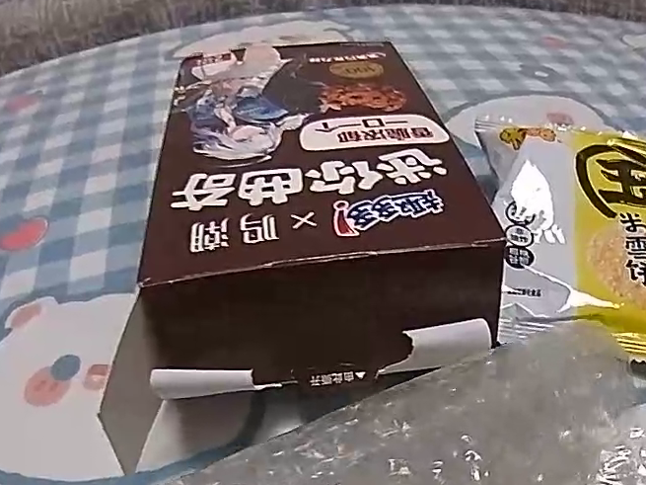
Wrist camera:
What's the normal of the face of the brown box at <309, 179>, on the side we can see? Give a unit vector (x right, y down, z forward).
(-0.06, -0.77, -0.63)
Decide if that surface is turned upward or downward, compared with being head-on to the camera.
Up
